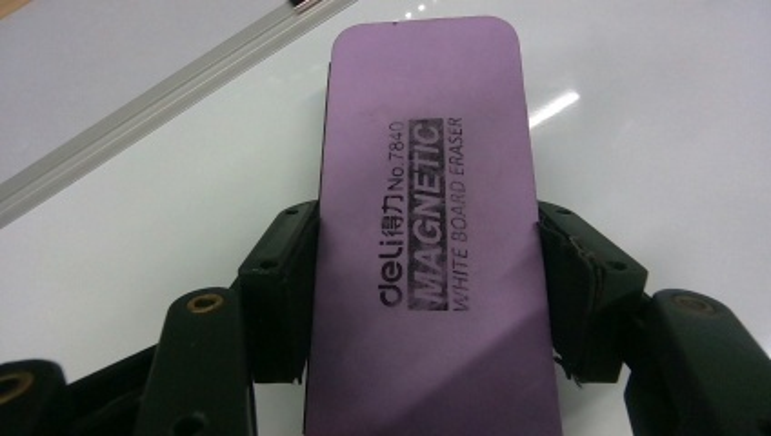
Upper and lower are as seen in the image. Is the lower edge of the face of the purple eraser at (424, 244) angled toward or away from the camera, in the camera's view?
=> toward
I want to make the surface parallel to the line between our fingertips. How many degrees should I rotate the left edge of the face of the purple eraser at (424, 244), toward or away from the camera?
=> turn it 5° toward the camera
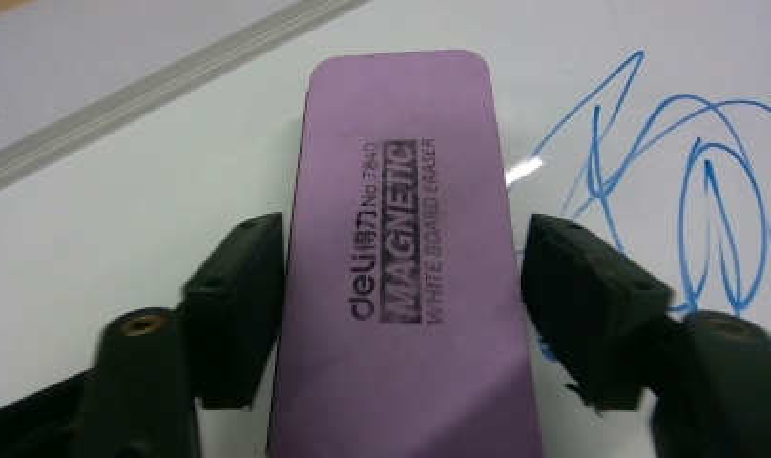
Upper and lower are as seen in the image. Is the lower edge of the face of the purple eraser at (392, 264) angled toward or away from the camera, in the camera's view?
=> toward
